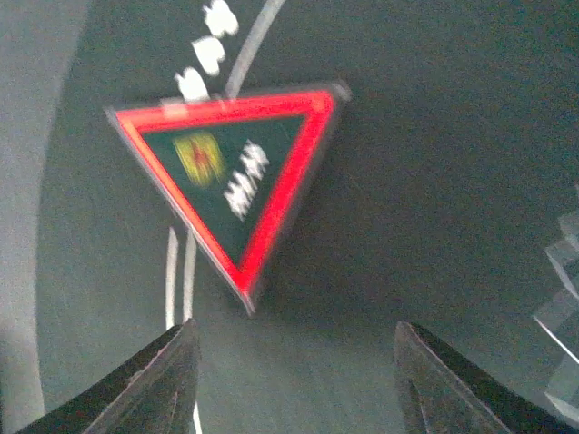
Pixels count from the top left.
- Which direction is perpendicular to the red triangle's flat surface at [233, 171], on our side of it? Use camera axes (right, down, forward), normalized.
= (-0.03, 0.07, -1.00)
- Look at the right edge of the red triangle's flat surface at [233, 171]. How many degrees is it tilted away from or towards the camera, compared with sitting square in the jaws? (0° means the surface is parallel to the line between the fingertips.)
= 1 deg towards the camera
